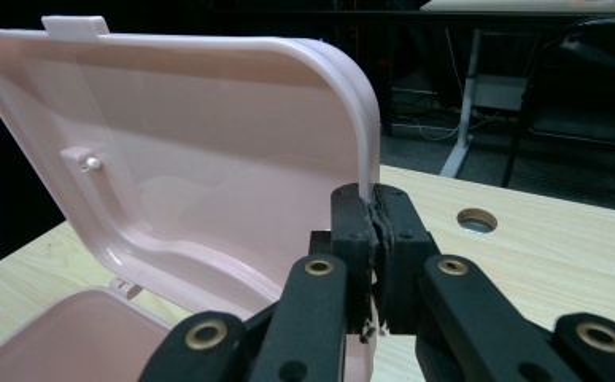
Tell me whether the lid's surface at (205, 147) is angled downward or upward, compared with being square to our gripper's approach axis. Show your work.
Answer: Normal (right, down, forward): x=-0.48, y=0.48, z=-0.74
Fingers: x=0.07, y=-0.31, z=0.95
Result: down
